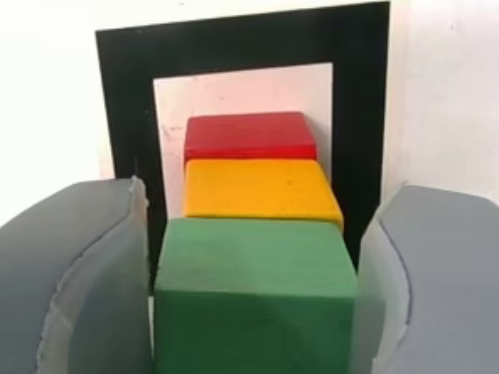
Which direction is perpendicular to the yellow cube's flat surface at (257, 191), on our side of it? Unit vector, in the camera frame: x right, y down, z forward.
x=0.00, y=-0.93, z=-0.36
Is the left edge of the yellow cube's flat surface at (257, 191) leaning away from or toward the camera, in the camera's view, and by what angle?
Toward by 1 degree.
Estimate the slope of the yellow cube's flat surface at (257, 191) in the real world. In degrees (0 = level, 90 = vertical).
89 degrees.
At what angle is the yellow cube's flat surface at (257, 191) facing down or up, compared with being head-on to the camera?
Up by 69 degrees.
